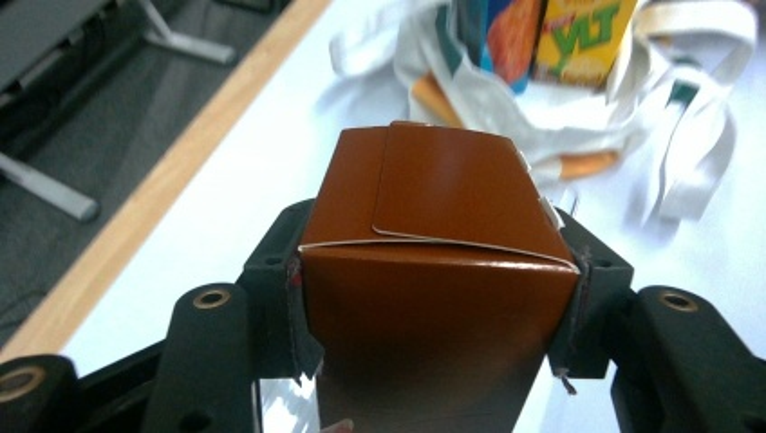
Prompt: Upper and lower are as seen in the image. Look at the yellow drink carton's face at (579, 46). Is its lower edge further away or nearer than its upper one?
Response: Further away

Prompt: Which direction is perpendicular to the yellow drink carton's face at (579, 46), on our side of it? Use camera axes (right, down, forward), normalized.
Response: [-0.33, 0.83, -0.44]

